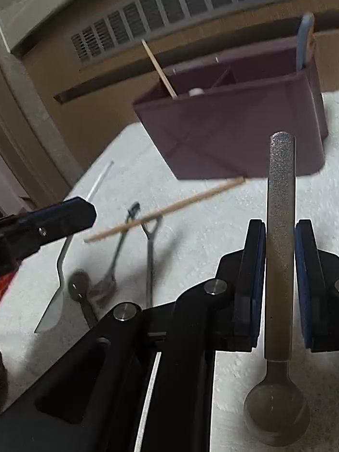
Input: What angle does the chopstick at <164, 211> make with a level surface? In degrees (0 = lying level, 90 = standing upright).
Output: 1°.
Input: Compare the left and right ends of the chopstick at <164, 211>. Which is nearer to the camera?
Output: Right.
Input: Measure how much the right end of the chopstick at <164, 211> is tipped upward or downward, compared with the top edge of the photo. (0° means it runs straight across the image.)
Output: 22° up.
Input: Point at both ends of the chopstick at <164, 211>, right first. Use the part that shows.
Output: <245, 178> and <84, 242>
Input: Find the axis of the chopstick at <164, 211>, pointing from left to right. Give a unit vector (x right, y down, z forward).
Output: [0.88, -0.35, -0.32]
